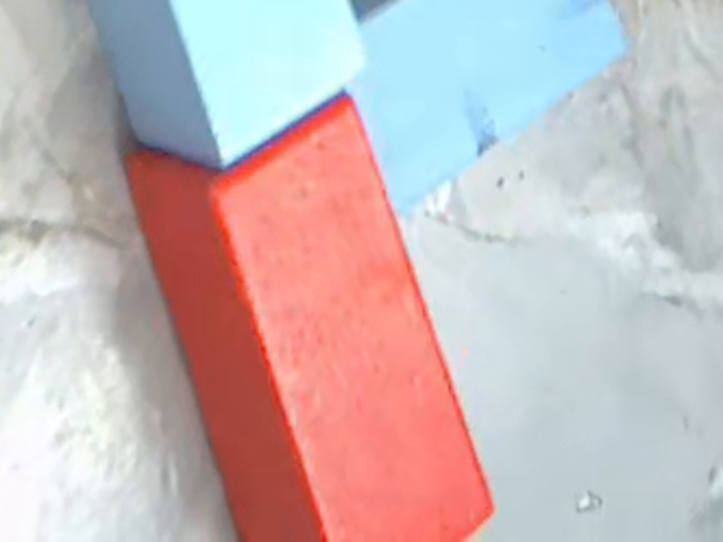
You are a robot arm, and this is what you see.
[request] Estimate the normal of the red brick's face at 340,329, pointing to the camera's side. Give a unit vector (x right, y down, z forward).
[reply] x=0.57, y=0.13, z=-0.81
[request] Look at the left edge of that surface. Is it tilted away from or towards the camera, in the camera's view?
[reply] towards the camera
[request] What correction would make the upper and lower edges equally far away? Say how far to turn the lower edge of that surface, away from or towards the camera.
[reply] turn it towards the camera by 11°
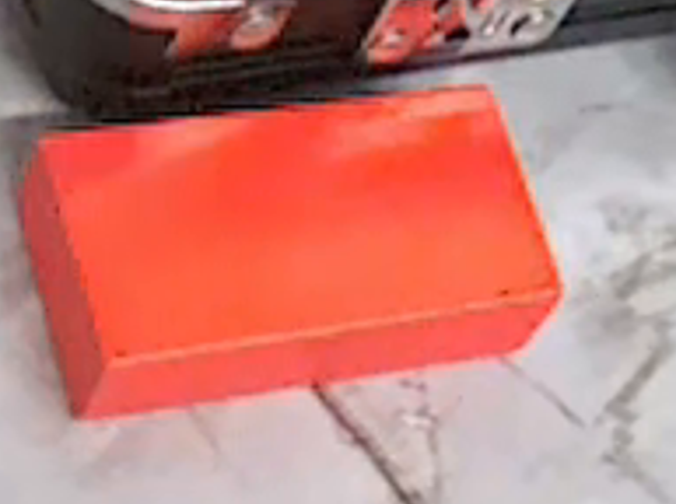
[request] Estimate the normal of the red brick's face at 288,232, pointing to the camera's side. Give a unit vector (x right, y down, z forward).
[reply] x=0.32, y=-0.44, z=-0.84
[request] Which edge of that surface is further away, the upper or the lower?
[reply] the upper edge
